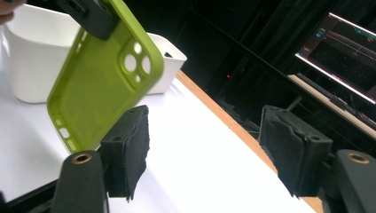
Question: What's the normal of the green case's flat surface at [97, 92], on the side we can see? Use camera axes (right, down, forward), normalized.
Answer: x=-0.51, y=0.15, z=-0.85

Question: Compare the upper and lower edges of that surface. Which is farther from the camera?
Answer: lower

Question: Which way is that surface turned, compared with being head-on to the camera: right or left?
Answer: left

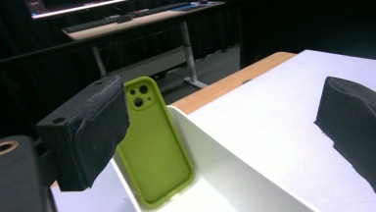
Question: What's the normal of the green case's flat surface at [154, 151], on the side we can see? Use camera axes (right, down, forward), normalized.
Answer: x=0.37, y=-0.10, z=-0.92

